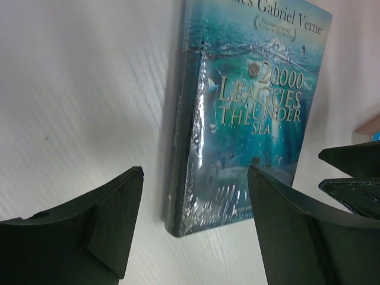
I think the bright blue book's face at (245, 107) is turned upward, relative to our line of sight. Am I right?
No.
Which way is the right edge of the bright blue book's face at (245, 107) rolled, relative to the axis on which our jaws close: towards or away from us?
Away.
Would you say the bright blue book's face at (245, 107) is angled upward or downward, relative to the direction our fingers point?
Up.
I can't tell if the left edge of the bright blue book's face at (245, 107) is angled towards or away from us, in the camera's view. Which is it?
Towards.
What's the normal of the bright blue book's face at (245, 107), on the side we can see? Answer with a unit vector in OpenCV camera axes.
[0.49, 0.26, -0.83]
